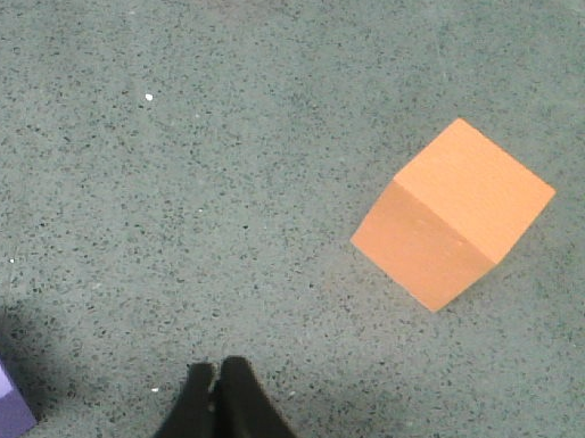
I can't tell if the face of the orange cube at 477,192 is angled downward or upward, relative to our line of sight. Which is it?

Up

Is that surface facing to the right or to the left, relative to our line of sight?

Right

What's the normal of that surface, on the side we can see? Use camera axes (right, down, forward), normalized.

(0.25, -0.51, -0.83)

